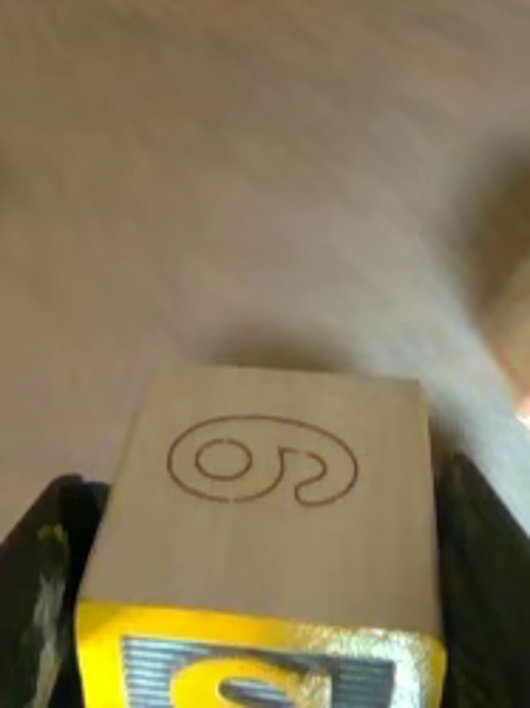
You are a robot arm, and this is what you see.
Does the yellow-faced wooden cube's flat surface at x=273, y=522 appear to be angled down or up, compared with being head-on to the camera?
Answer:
Up
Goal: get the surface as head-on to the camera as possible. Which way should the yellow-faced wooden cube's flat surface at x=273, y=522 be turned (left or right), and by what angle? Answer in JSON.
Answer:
{"turn": "left", "degrees": 2}
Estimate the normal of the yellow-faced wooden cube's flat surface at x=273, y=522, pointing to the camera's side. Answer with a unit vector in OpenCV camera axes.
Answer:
(0.02, -0.76, -0.65)
